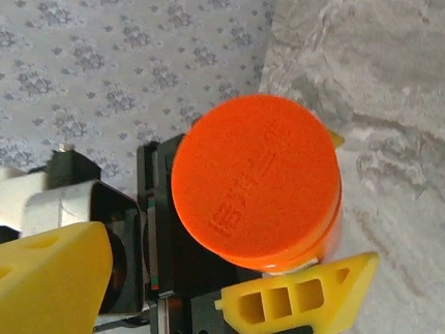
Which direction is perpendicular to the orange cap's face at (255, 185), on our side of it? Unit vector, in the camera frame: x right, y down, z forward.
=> (-0.19, -0.11, -0.98)
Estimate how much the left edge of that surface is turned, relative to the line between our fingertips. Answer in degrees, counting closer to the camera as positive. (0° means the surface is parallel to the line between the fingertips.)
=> -2
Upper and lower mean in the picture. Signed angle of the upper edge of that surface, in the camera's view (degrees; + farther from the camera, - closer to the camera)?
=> 4
